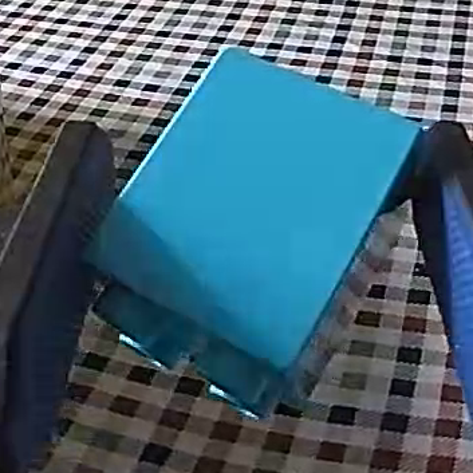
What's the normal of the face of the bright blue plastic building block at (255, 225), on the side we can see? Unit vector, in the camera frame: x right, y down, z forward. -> (-0.10, -0.34, -0.93)
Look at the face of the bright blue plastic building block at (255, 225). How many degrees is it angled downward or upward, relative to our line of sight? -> upward by 21°
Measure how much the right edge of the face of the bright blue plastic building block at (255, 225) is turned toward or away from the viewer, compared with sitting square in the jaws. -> toward the viewer by 5°
